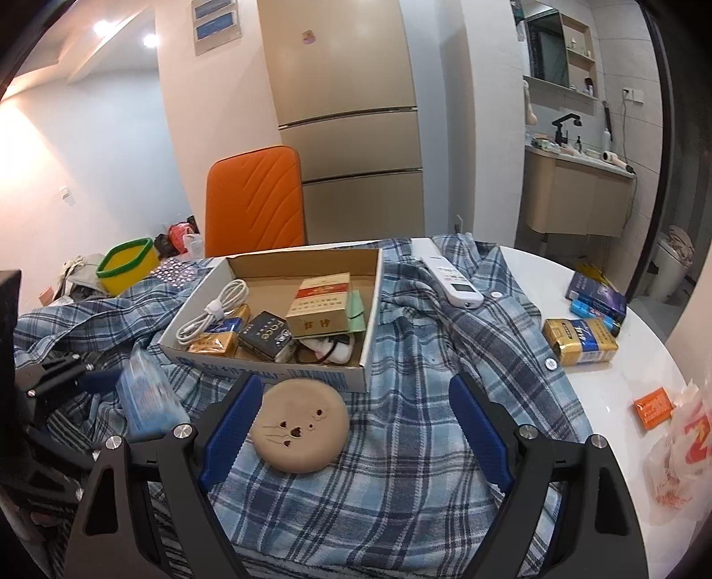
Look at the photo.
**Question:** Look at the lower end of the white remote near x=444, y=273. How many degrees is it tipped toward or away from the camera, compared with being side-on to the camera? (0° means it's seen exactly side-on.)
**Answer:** Toward by 65 deg.

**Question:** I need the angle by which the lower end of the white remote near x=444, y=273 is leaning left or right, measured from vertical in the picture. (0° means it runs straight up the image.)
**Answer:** Right by 40 deg.

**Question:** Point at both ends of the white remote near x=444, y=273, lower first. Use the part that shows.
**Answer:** x=474, y=310 and x=413, y=237

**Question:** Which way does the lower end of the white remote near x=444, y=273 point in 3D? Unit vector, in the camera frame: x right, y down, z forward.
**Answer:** [0.01, 0.41, -0.91]

